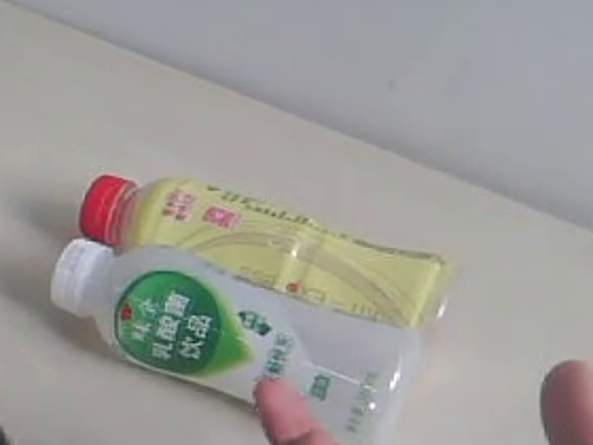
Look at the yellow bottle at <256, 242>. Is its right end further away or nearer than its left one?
nearer

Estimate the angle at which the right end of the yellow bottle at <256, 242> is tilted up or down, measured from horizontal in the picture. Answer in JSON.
{"direction": "down", "degrees": 18}

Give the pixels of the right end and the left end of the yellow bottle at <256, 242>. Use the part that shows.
<443, 303> and <87, 188>

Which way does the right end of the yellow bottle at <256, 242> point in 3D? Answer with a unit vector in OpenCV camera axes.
x=0.92, y=0.30, z=-0.27

